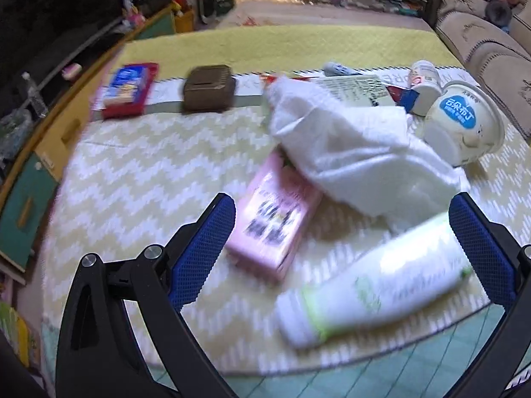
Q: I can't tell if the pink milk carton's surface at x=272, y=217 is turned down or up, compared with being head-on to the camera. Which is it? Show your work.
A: Normal (right, down, forward): [-0.10, -0.48, -0.87]
Result: up
